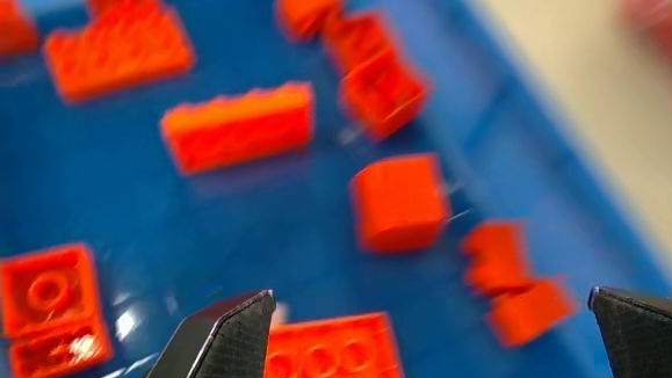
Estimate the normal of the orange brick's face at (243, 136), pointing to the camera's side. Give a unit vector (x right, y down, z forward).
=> (0.33, 0.72, -0.61)
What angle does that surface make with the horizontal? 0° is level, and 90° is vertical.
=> 80°
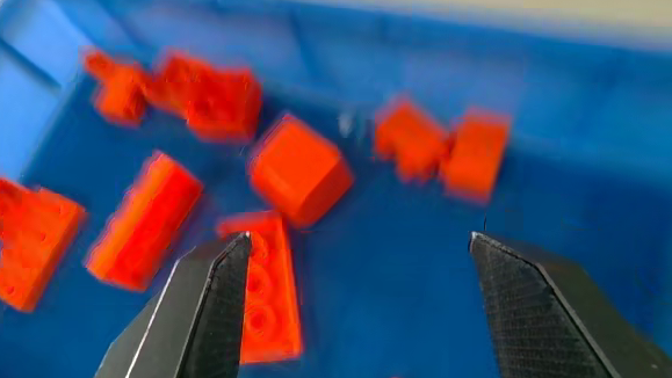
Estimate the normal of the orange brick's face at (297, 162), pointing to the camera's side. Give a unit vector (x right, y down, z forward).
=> (-0.14, -0.33, -0.93)
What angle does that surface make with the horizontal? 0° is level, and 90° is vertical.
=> 5°
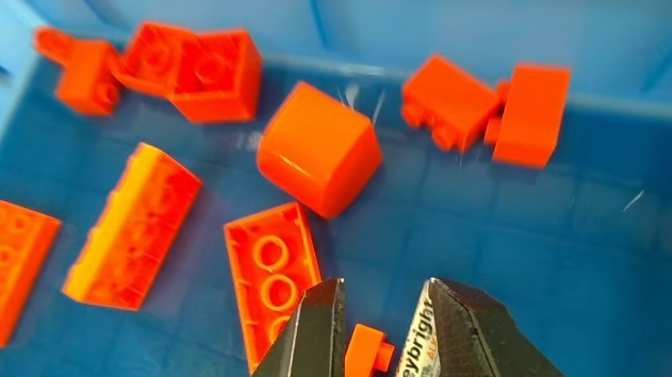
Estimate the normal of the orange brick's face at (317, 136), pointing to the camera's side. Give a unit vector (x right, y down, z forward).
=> (-0.19, -0.32, -0.93)
